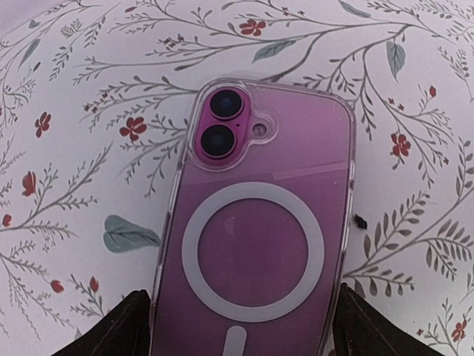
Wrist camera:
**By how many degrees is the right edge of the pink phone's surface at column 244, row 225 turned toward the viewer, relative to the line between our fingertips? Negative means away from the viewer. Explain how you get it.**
Normal (right, down, forward): (-0.05, -0.21, -0.98)
Line between the fingertips: (1.00, -0.02, -0.01)
Result: 2

